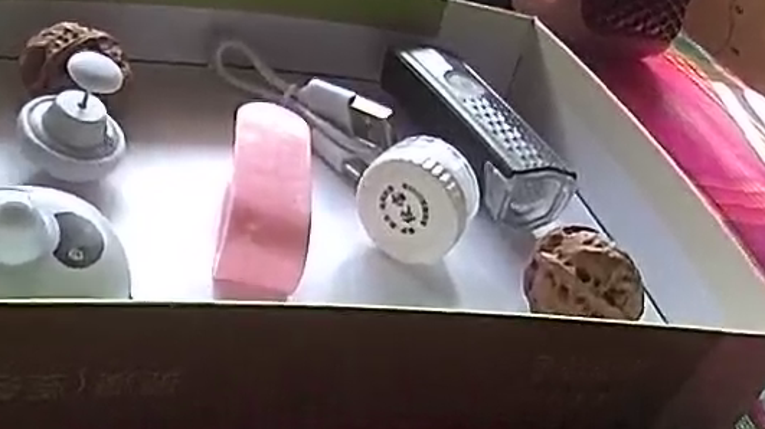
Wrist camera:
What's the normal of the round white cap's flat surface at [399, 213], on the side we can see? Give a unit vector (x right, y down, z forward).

x=-0.40, y=0.32, z=-0.86

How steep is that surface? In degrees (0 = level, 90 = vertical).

87°

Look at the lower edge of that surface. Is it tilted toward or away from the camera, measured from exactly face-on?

away

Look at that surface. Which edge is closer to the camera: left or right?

right

